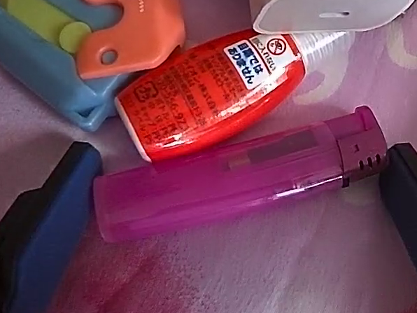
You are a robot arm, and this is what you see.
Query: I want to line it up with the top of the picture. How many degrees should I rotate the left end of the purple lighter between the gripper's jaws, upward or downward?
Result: turn it up by 15 degrees
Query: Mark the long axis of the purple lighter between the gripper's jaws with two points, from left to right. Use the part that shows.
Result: 95,214 and 384,134
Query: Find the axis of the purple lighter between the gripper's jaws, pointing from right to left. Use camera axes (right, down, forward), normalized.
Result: (-0.97, 0.26, 0.01)
